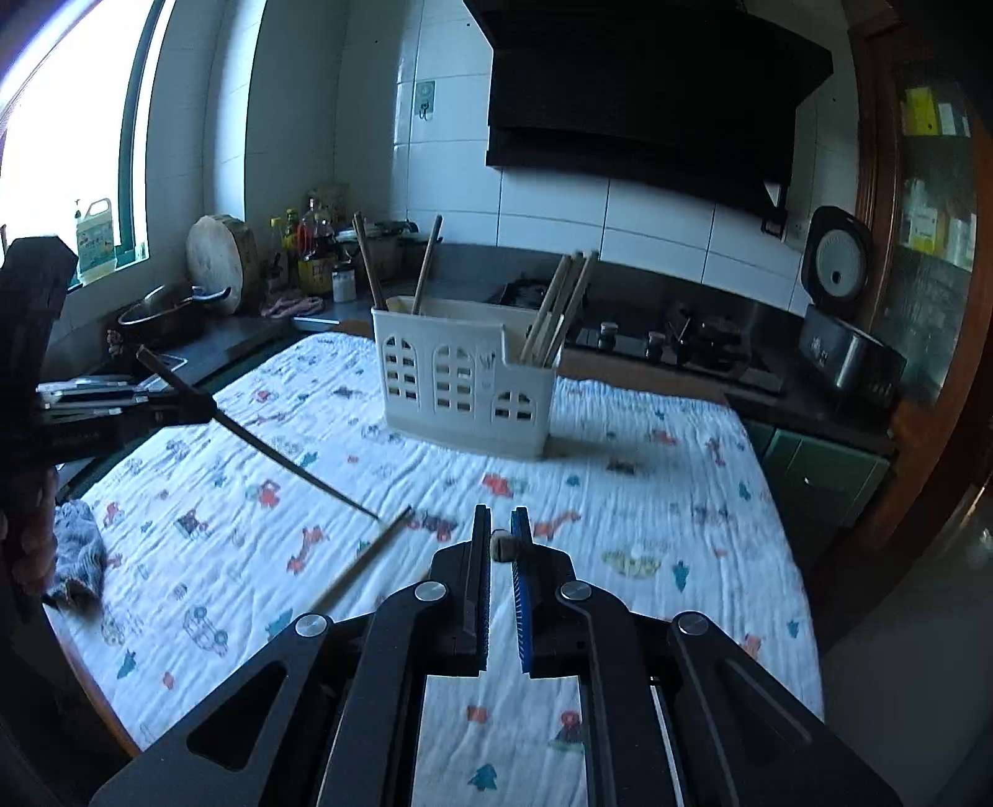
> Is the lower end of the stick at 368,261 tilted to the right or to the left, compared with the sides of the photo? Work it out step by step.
Ends: lower 382,311; upper 355,211
Result: To the right
